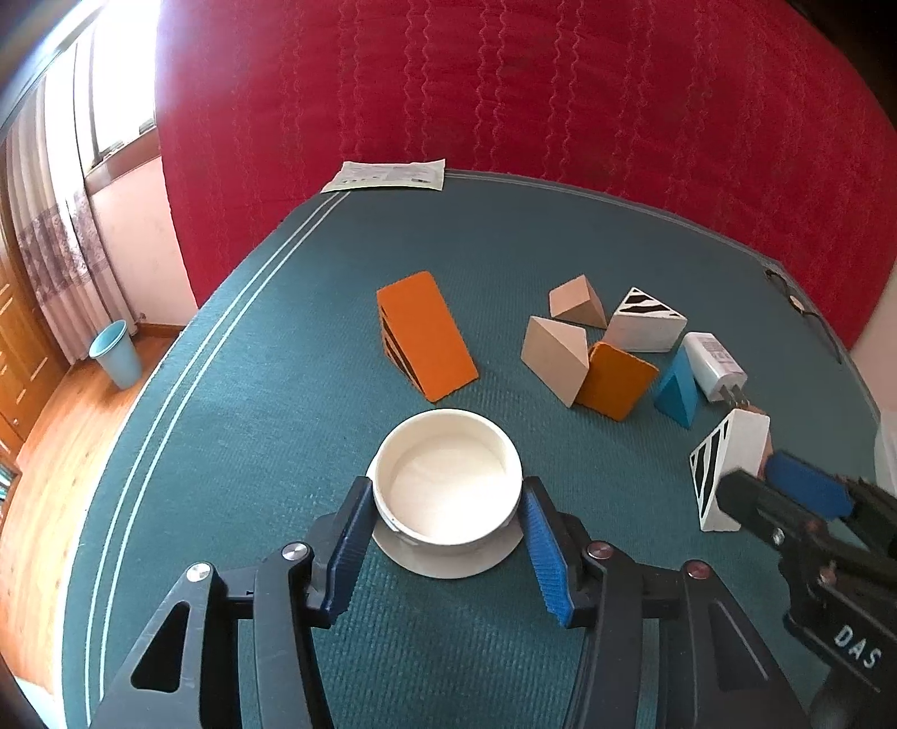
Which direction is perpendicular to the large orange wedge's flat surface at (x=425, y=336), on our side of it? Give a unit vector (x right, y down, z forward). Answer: x=0.37, y=-0.04, z=-0.93
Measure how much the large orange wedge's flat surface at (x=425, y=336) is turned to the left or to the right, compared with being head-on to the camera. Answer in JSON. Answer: {"direction": "right", "degrees": 18}
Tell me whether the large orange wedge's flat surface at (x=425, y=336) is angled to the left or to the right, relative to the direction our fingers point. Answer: right
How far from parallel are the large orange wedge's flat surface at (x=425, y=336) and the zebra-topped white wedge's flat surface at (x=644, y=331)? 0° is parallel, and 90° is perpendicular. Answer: 47 deg
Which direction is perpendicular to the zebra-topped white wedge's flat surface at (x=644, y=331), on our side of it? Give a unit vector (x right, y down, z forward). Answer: x=0.12, y=0.69, z=-0.72
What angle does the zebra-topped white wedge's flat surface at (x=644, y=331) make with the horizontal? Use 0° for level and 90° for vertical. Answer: 87 deg
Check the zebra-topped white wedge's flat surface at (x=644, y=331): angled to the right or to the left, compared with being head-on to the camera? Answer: right
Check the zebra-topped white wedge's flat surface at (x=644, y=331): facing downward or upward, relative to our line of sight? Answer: down
